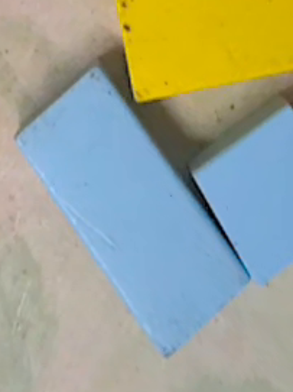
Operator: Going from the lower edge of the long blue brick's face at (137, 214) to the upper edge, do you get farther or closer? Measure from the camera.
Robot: closer
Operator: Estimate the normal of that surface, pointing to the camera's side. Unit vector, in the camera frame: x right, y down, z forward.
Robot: (0.01, 0.24, -0.97)
